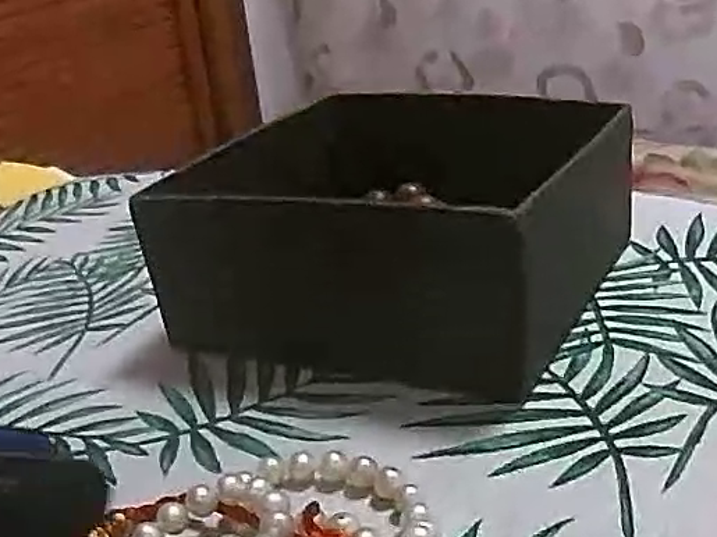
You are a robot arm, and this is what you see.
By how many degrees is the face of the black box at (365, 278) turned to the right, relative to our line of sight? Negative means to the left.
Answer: -31
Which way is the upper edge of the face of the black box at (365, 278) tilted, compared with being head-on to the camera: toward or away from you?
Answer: Toward me.
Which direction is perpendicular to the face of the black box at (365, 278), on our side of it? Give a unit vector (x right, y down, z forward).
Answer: (-0.47, 0.43, -0.77)
